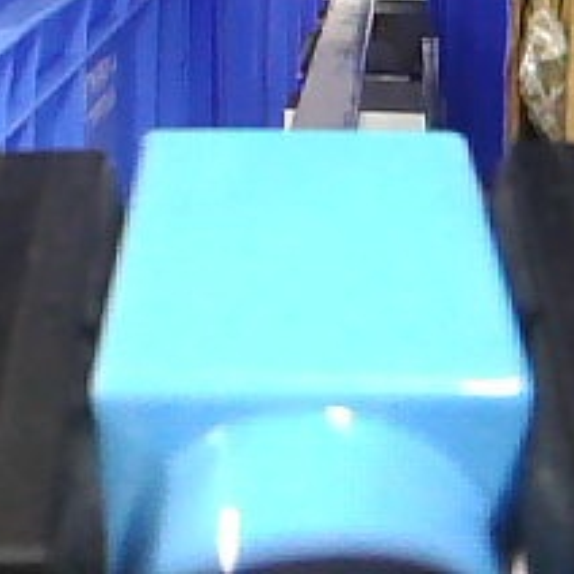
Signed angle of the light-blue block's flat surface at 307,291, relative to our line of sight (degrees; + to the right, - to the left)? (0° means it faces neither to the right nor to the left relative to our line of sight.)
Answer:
4
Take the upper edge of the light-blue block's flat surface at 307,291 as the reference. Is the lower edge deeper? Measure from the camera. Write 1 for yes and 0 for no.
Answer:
0
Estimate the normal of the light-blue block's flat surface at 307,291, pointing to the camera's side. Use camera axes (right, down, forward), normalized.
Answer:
[0.03, -0.80, -0.60]
